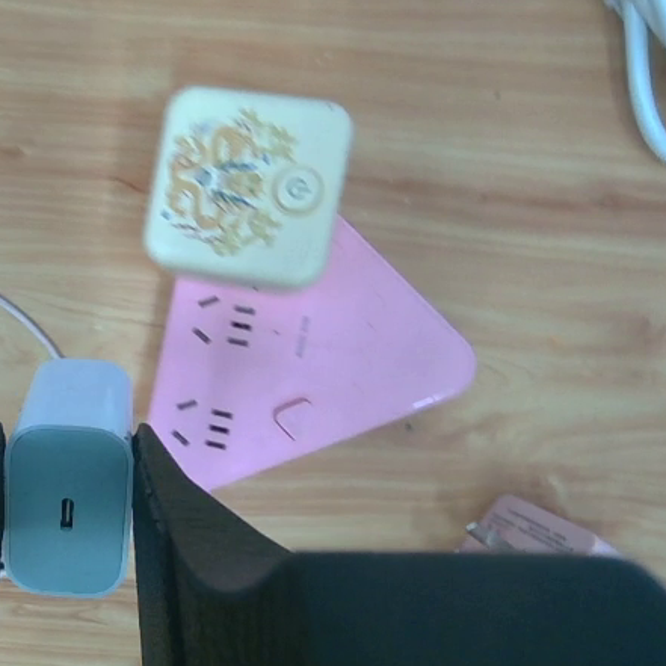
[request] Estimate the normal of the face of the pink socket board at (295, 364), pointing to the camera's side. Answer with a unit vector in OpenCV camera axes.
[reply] [0.21, 0.00, -0.98]
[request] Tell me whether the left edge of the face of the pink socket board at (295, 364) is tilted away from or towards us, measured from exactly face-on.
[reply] towards
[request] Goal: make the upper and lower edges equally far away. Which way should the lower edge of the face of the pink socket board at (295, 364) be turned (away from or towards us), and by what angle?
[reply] turn it towards us by 3°
